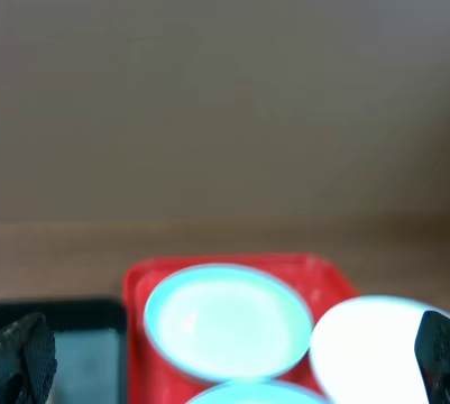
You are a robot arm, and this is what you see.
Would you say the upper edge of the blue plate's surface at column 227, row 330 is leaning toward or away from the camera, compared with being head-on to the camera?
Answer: away
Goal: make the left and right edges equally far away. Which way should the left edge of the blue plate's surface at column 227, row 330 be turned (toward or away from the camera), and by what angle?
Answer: turn it away from the camera by 10 degrees
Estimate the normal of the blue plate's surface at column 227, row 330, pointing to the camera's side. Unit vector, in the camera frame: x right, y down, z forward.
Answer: (0.12, -0.91, -0.40)
